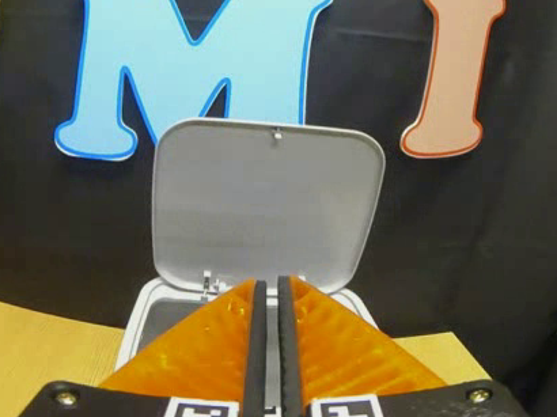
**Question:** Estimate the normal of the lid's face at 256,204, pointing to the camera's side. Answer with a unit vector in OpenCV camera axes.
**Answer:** (0.11, 0.54, -0.84)

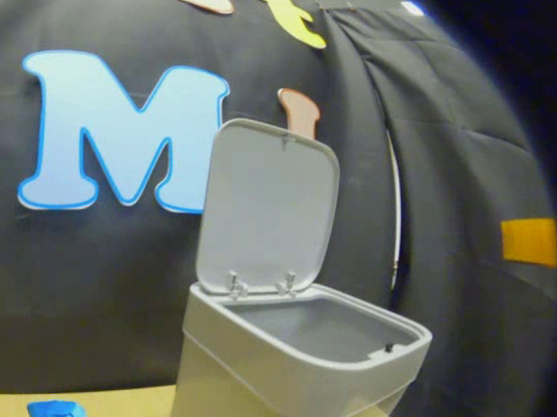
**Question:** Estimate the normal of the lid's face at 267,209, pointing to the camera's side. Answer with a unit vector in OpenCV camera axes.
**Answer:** (0.71, 0.17, -0.68)

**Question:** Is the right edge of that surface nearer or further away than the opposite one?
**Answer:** further away

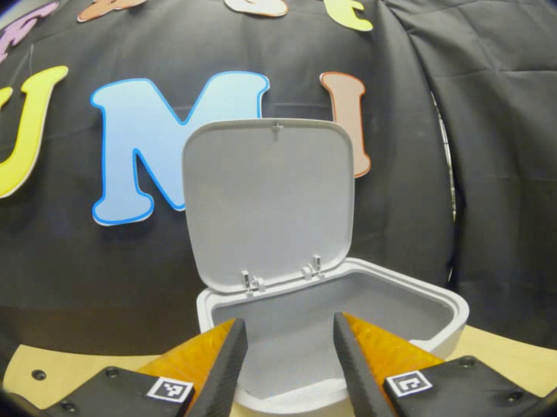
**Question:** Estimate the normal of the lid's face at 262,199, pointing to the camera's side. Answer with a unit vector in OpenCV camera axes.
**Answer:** (0.43, 0.20, -0.88)

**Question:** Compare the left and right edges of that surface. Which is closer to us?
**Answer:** the left edge

